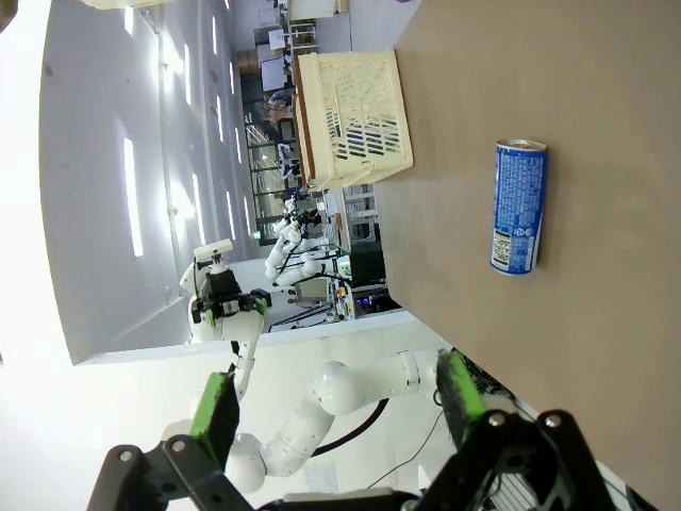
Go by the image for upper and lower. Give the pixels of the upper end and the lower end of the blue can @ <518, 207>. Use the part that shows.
<522, 139> and <510, 274>

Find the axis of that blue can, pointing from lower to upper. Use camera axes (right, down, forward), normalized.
(-0.08, -0.90, -0.42)

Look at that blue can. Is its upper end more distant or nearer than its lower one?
Nearer.

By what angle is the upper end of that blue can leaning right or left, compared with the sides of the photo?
Right by 5 deg.

